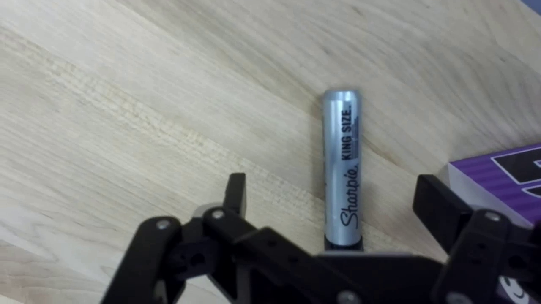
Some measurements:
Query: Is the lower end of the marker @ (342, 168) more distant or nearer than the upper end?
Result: More distant.
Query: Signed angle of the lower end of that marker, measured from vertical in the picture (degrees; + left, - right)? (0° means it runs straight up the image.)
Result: -1
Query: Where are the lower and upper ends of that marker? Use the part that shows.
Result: (344, 250) and (341, 89)
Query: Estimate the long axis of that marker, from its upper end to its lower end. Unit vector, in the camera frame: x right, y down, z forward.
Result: [0.07, 0.97, 0.24]
